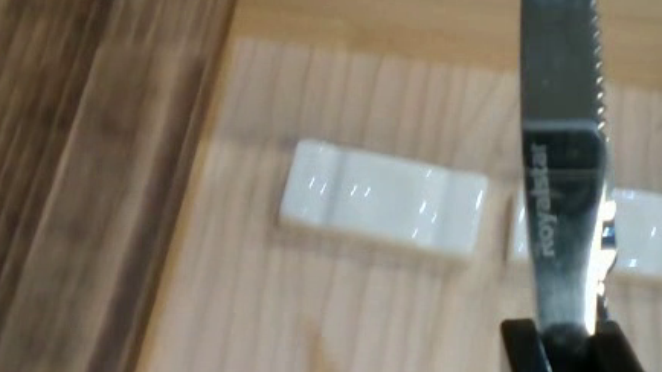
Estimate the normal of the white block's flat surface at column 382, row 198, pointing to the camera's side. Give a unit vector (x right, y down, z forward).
x=-0.10, y=-0.34, z=-0.94
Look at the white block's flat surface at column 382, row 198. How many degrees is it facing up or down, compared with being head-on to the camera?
19° up
